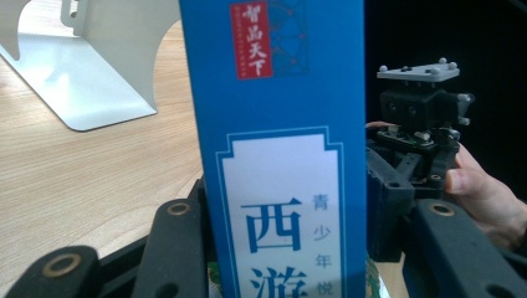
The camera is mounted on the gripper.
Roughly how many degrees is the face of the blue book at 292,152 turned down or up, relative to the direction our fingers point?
1 degree up
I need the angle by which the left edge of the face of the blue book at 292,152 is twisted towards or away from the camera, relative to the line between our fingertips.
3 degrees away
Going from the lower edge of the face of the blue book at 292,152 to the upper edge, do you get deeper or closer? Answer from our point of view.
closer
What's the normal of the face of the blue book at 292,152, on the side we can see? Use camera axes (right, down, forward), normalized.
[-0.06, 0.29, -0.96]
